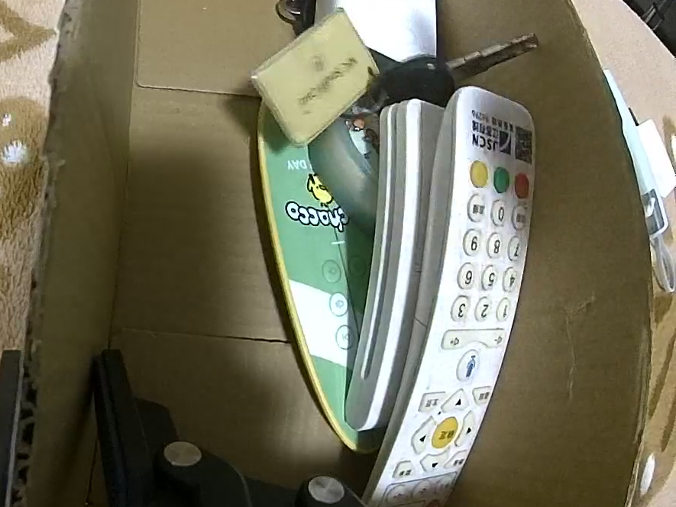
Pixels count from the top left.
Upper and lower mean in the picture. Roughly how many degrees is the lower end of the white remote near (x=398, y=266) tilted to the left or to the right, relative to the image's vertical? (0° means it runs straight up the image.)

8° left.

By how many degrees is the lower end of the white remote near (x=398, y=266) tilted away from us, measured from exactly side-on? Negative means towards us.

5

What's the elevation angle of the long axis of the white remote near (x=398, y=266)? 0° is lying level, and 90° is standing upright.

22°.

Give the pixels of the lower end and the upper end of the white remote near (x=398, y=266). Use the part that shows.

(x=360, y=430) and (x=408, y=99)

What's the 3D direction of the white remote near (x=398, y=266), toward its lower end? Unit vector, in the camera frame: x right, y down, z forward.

x=-0.14, y=0.99, z=0.07

